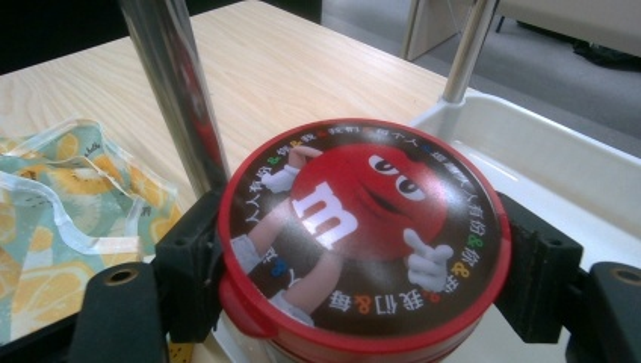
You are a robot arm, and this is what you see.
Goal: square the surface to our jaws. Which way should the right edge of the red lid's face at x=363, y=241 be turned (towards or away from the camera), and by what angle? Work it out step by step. Normal (right, down, forward): [0.03, -0.64, -0.77]
Line between the fingertips: [1.00, 0.01, 0.01]
Result: Turn it towards the camera by 1 degree
